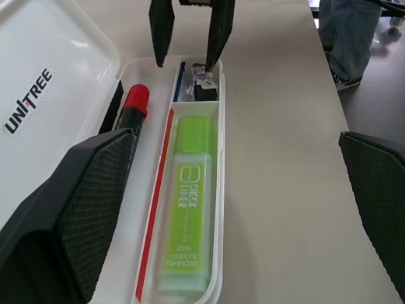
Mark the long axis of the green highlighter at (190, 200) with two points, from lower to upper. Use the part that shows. (185, 296) and (194, 115)
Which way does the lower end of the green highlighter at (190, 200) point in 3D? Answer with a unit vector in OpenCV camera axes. (-0.02, 0.81, -0.58)
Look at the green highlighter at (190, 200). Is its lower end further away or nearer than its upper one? Nearer.
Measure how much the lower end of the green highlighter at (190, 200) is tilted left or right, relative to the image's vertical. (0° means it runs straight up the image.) Left by 3 degrees.
